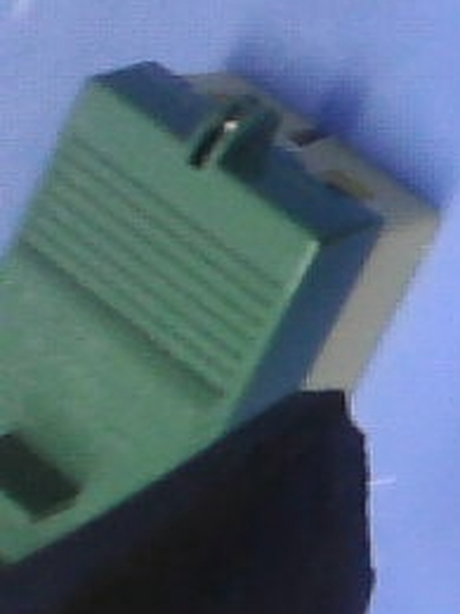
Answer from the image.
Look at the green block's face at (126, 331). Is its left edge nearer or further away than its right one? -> Further away
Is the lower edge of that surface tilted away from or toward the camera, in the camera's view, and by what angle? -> Away from the camera by 11°
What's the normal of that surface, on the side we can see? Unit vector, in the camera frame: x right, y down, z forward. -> [-0.62, 0.12, -0.77]
